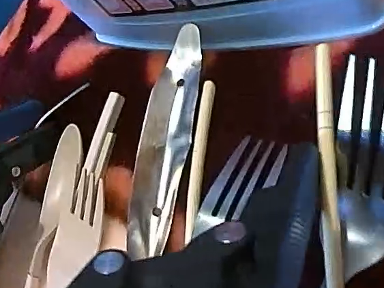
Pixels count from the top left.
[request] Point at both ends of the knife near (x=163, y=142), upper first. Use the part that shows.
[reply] (x=195, y=24) and (x=143, y=261)
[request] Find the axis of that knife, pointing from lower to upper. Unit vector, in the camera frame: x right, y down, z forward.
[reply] x=0.22, y=-0.95, z=0.21
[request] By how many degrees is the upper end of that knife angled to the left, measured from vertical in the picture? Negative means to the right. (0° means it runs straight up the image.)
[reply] -12
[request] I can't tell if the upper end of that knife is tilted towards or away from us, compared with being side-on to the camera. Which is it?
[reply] away from us
